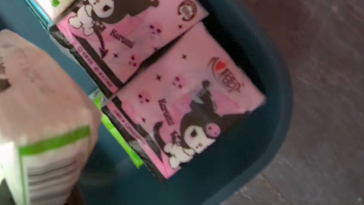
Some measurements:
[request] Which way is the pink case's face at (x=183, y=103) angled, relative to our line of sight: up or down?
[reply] down
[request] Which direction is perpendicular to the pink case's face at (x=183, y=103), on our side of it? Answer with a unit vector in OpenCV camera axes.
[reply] [0.27, 0.23, -0.93]
